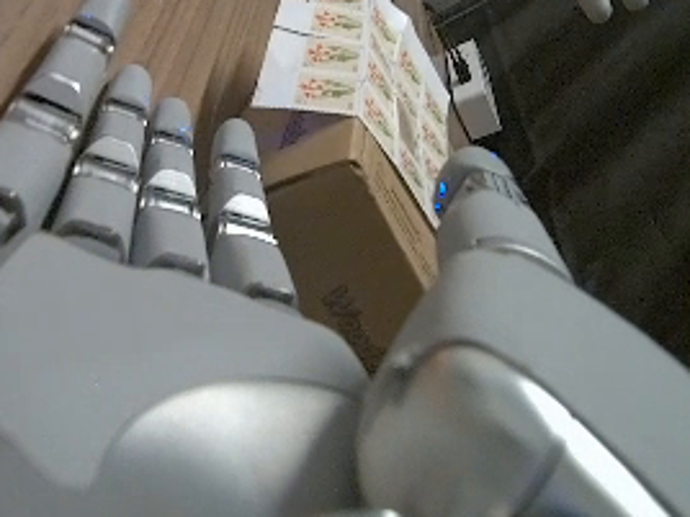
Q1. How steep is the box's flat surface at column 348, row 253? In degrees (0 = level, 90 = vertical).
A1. 86 degrees

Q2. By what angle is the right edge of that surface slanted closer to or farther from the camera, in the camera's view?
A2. 5 degrees closer

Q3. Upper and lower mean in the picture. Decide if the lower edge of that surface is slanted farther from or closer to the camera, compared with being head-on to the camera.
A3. Farther

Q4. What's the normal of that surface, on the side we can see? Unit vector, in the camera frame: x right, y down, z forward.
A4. x=-0.08, y=0.62, z=-0.78

